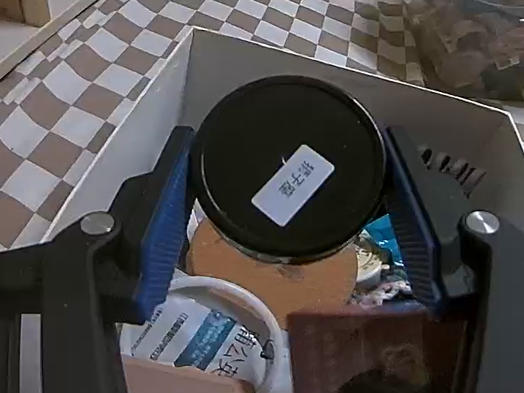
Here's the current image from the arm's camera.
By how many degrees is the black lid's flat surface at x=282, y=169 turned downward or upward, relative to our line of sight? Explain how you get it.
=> Normal (right, down, forward): (-0.04, -0.26, -0.96)
Result: 19° up
